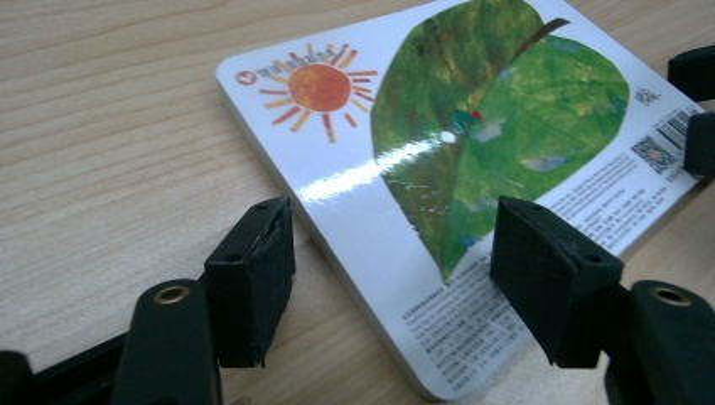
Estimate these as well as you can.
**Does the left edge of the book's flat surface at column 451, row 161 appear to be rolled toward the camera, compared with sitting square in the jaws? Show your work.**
Normal (right, down, forward): [0.16, -0.46, -0.87]
Line between the fingertips: [1.00, 0.00, 0.00]
Result: Yes.

